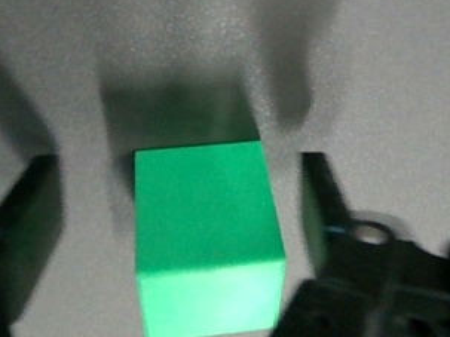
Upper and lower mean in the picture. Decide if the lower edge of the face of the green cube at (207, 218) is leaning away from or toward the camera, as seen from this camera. toward the camera
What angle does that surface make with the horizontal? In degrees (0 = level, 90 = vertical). 88°
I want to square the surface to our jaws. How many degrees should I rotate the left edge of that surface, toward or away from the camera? turn it away from the camera by 1°
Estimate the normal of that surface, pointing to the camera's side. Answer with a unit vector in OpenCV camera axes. [0.01, -0.56, -0.83]
